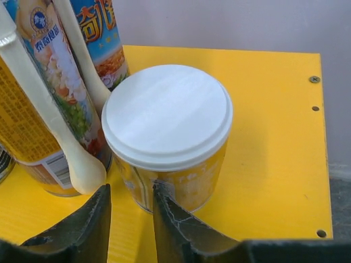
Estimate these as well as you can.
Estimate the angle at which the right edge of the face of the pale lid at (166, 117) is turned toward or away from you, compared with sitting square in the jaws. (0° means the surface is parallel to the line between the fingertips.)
9° toward me.

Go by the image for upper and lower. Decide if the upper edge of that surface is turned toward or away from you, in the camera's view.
Away from me.

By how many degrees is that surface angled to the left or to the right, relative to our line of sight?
4° to the left.

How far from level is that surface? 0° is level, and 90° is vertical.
2°.

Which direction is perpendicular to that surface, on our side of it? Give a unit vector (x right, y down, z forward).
x=-0.02, y=-0.60, z=-0.80

